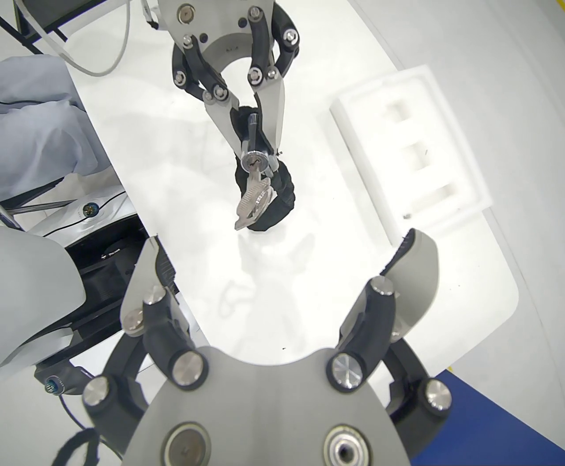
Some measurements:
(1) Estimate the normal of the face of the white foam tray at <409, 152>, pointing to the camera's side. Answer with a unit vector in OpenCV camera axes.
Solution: x=0.05, y=0.01, z=-1.00
